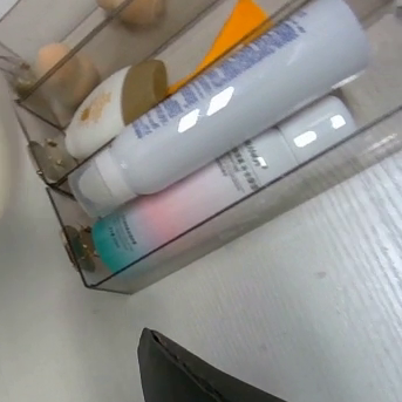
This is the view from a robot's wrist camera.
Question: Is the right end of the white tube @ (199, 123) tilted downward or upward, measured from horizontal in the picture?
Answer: upward

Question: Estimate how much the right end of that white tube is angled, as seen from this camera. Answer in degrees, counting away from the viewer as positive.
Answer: 0

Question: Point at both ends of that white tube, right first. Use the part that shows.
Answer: (359, 22) and (78, 200)

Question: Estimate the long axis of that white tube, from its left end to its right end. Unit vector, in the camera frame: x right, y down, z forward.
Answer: x=0.87, y=-0.48, z=-0.07

